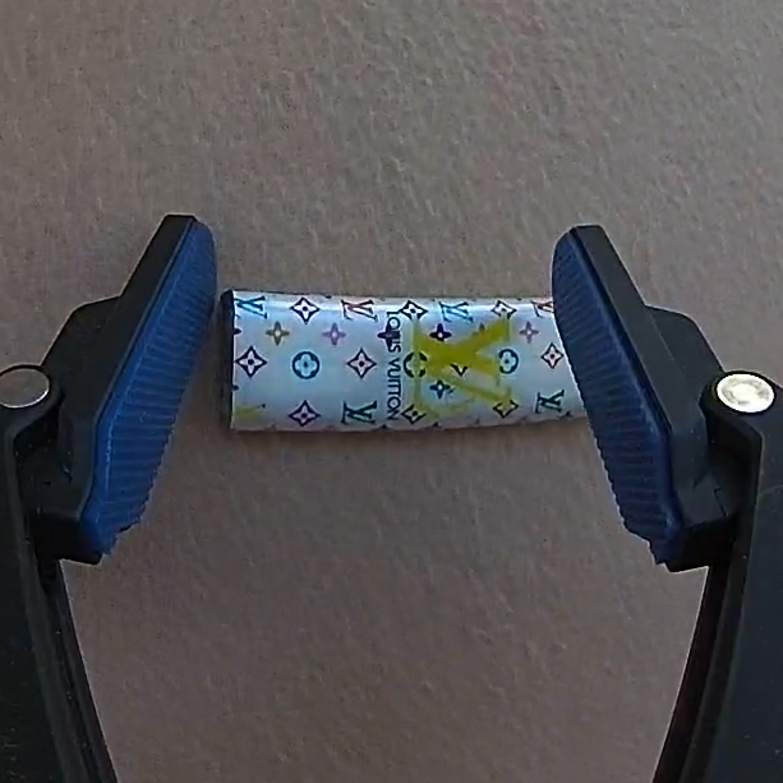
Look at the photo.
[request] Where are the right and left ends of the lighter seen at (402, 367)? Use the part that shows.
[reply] (583, 361) and (221, 360)
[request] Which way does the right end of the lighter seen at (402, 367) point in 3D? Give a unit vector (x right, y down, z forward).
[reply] (0.94, 0.00, 0.35)
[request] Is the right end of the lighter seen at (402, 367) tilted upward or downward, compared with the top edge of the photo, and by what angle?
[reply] 0 degrees
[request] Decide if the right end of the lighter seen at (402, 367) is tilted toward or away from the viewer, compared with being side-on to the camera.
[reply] Away
